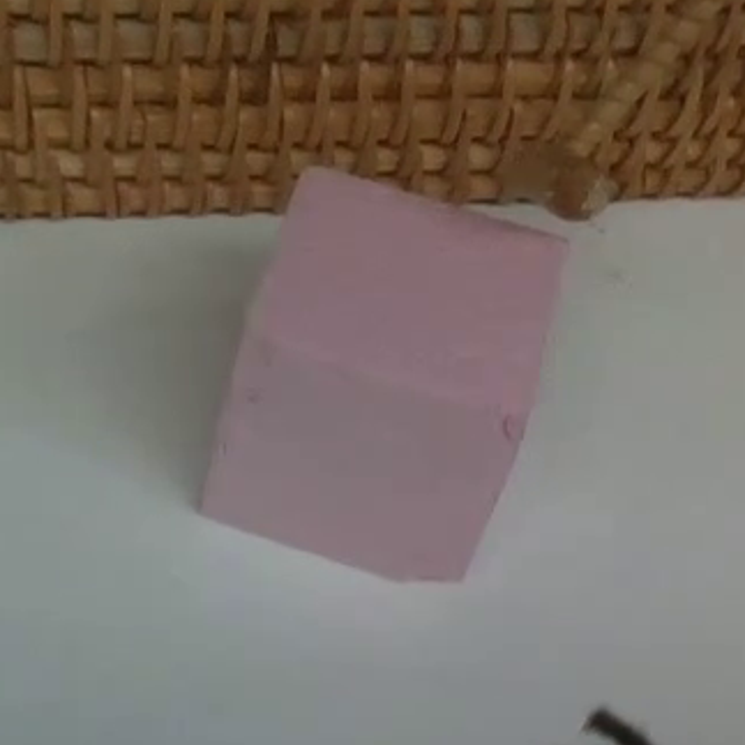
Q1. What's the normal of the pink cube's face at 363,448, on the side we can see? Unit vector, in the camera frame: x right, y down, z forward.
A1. [-0.17, 0.65, -0.74]

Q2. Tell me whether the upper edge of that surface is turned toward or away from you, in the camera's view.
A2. Toward.

